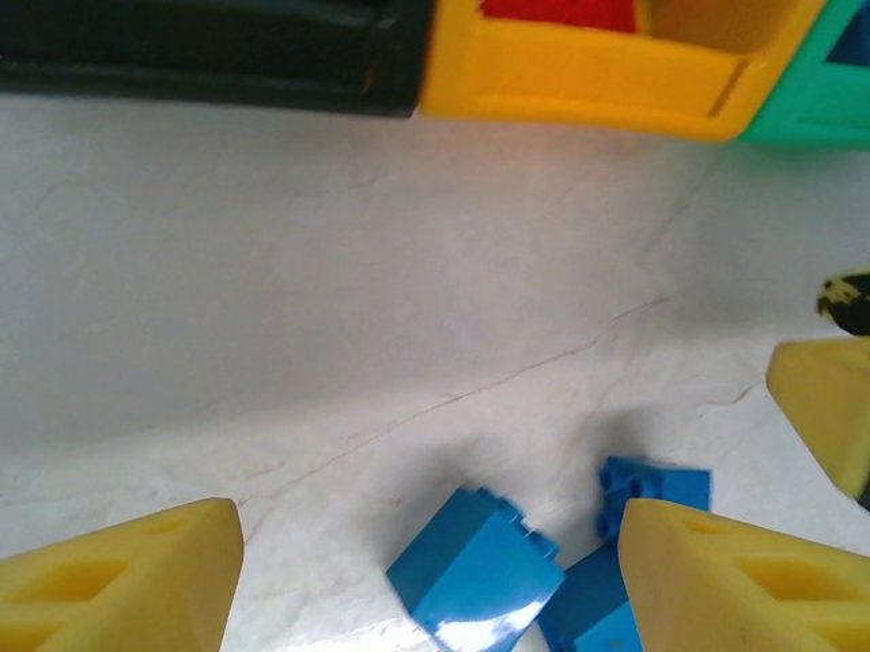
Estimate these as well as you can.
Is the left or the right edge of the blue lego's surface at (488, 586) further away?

right

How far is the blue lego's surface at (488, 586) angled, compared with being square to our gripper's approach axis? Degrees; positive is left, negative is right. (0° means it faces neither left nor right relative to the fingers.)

-18

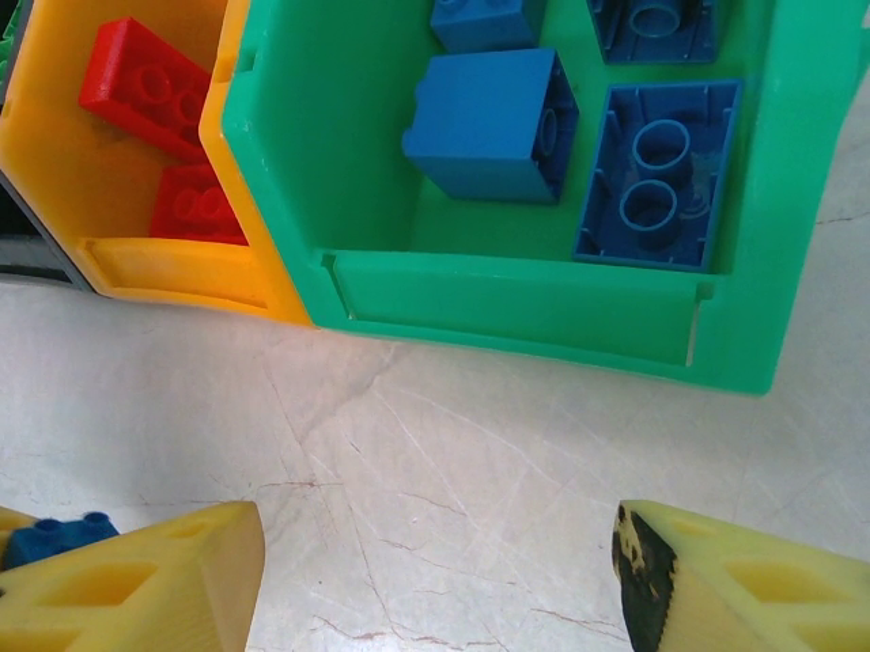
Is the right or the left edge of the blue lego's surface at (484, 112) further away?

left

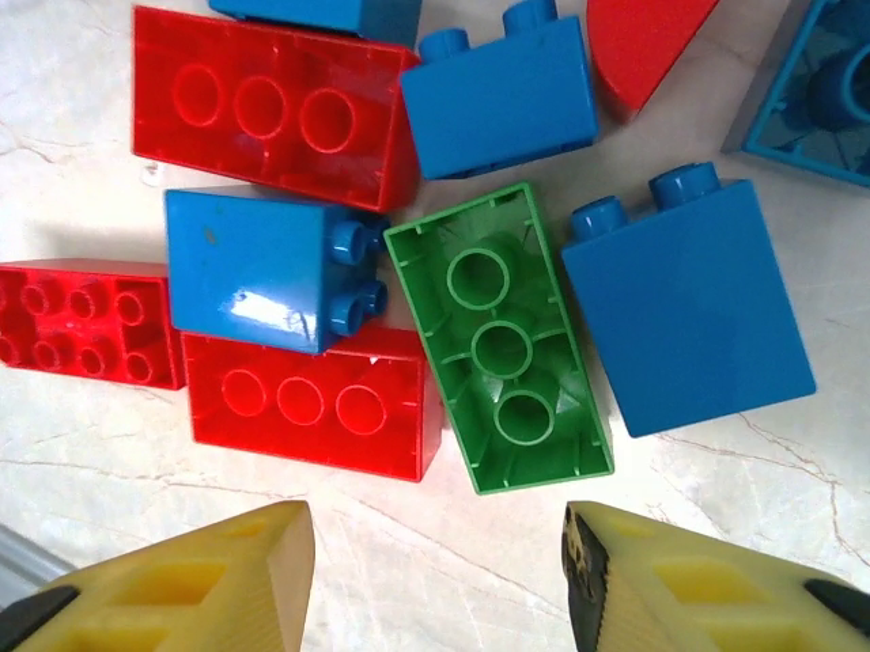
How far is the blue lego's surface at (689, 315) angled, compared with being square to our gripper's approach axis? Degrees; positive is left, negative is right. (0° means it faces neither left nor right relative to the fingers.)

17

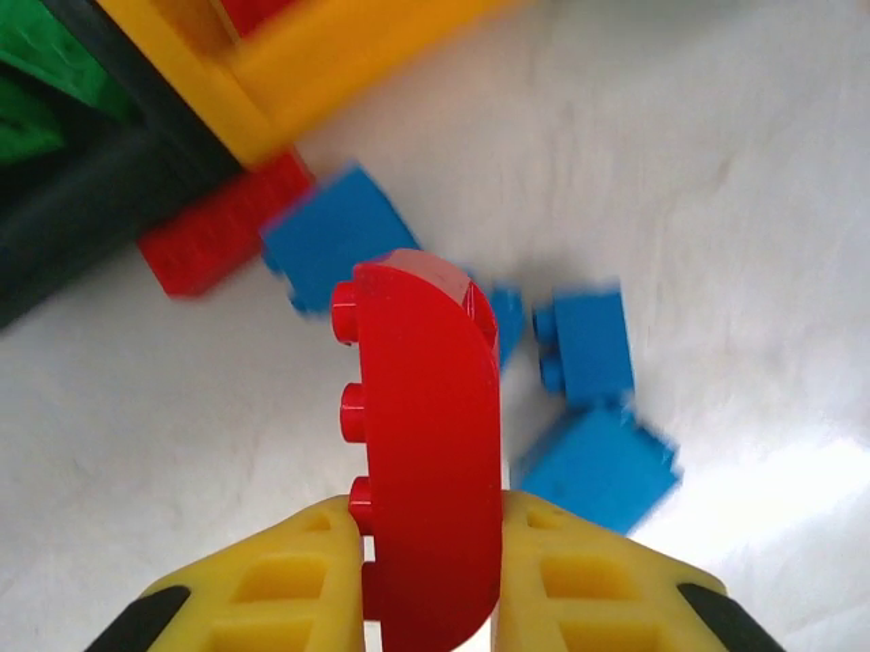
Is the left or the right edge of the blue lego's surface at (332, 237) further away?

left

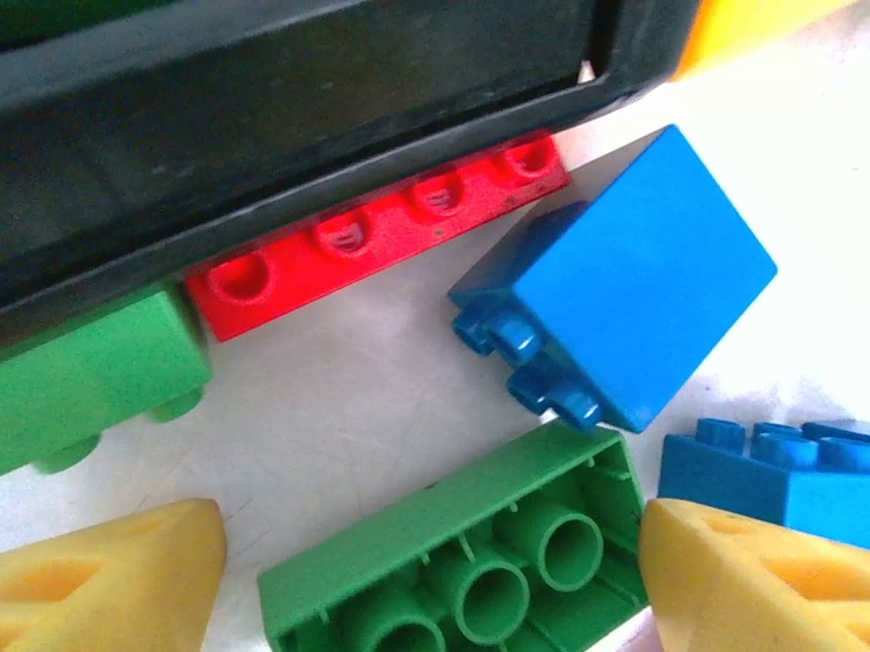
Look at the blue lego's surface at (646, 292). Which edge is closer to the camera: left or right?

left

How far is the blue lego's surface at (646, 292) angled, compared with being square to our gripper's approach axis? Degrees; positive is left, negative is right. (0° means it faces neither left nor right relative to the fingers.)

-16

